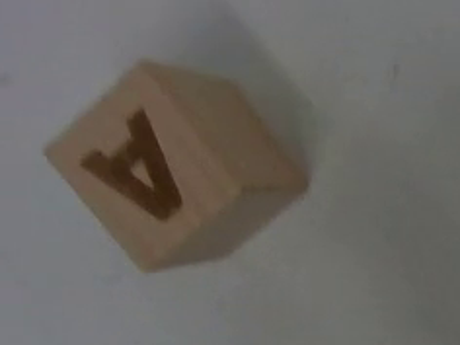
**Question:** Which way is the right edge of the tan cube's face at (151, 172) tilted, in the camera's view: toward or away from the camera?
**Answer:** Toward

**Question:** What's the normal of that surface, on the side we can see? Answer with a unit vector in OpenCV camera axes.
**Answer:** x=-0.48, y=0.07, z=-0.88

